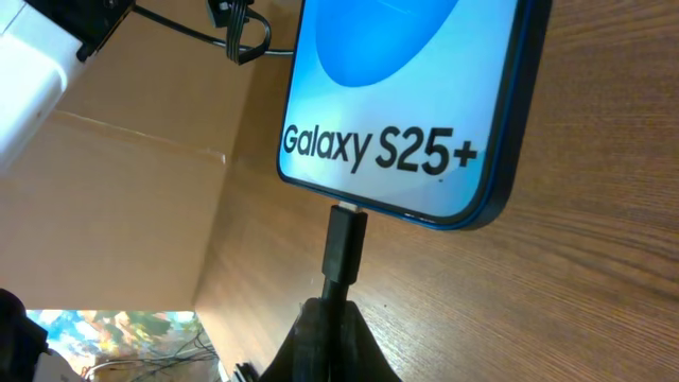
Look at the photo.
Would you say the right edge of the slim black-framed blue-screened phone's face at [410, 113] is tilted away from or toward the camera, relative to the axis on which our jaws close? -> toward
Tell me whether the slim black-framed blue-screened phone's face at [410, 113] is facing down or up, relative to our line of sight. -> up
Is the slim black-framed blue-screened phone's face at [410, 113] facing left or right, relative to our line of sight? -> left
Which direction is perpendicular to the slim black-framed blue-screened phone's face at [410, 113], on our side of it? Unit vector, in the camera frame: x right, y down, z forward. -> x=-0.74, y=-0.10, z=-0.66
